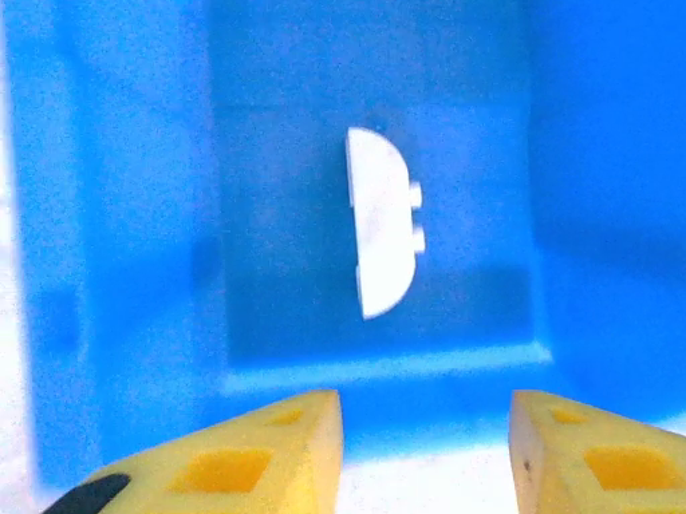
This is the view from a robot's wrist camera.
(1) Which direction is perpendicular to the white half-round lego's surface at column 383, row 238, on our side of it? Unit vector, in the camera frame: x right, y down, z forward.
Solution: (-0.01, 0.15, -0.99)
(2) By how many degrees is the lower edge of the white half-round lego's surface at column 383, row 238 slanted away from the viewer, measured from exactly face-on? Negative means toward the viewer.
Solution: 7
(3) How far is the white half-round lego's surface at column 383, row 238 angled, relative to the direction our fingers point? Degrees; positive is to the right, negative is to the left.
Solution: 8
